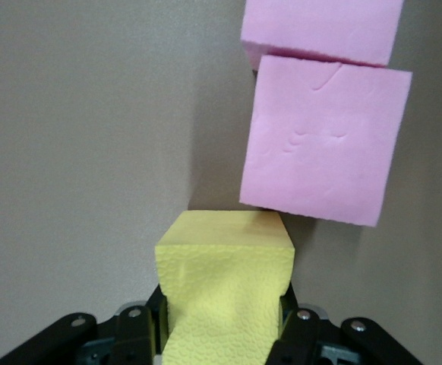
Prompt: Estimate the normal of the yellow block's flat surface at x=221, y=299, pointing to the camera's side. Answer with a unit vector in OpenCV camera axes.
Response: [-0.06, 0.14, -0.99]

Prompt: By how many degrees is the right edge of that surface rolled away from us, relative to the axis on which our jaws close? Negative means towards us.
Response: 1

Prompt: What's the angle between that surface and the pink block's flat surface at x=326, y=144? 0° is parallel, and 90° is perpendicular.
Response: 7°

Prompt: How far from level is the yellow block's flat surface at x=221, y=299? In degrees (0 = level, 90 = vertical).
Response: 4°

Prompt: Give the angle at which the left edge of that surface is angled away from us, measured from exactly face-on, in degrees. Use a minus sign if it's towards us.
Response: 3

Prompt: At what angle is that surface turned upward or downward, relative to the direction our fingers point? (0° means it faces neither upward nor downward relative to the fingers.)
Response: downward by 4°

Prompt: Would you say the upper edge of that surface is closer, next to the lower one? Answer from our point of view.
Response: yes

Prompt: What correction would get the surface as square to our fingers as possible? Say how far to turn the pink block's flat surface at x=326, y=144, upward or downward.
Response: turn it upward by 4°

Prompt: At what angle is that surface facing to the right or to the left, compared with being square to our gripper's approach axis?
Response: to the left by 6°

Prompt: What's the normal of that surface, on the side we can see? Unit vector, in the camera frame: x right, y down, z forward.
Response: [-0.18, 0.14, -0.97]

